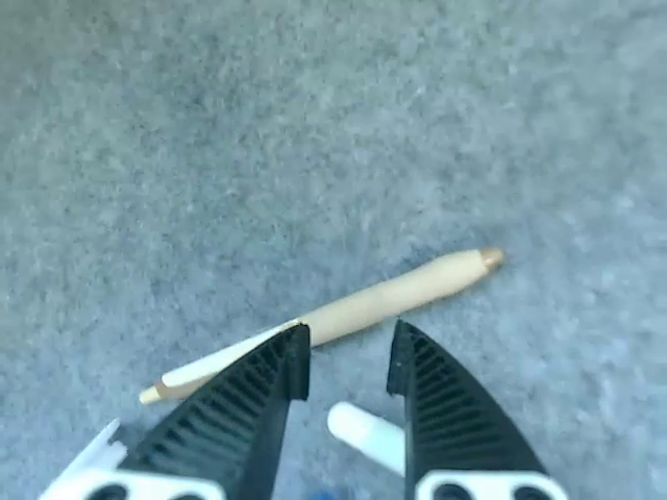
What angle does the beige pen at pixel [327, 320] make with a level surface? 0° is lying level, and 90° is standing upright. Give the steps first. Ends: right [504, 256]; left [136, 390]
Axis, left to right (right, down, forward): (0.84, -0.36, -0.40)
Up: (-0.39, 0.04, -0.92)
Result: 2°
